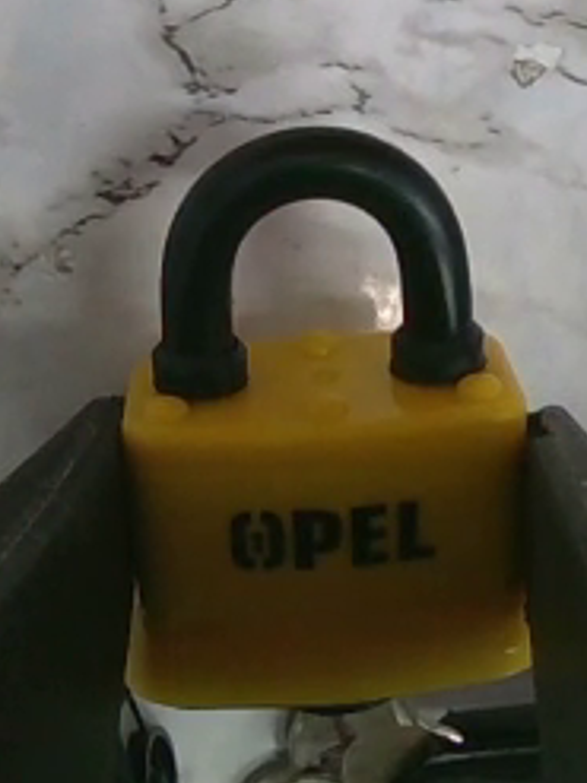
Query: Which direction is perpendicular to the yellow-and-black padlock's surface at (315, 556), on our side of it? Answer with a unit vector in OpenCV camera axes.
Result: [0.05, 0.41, -0.91]
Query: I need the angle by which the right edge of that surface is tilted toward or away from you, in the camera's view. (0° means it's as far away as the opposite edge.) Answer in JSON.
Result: {"direction": "away", "degrees": 5}
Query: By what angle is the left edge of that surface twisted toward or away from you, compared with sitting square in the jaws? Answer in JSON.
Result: {"direction": "toward", "degrees": 7}
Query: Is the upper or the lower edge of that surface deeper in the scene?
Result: Lower.
